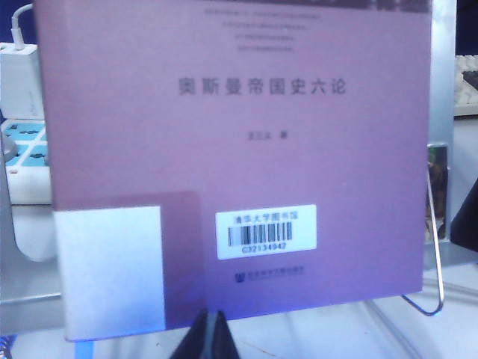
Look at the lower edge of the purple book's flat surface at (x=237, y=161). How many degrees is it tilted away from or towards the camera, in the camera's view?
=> Away by 4°.
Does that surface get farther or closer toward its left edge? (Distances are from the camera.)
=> Closer.
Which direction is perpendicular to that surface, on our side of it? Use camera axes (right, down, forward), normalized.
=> [0.23, 0.12, -0.97]
